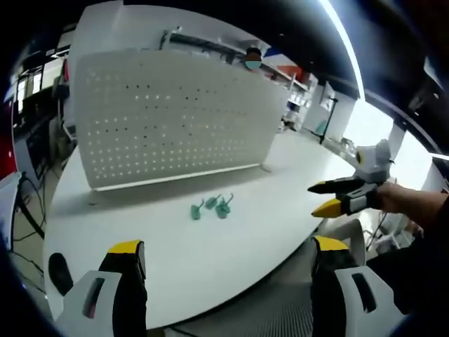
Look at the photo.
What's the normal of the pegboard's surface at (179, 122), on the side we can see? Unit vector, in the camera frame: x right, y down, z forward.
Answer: (0.53, 0.55, -0.65)
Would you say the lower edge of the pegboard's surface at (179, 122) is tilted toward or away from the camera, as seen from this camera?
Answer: away
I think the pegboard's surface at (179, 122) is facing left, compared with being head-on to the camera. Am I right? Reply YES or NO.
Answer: NO
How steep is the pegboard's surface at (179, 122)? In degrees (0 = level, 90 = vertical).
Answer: 90°
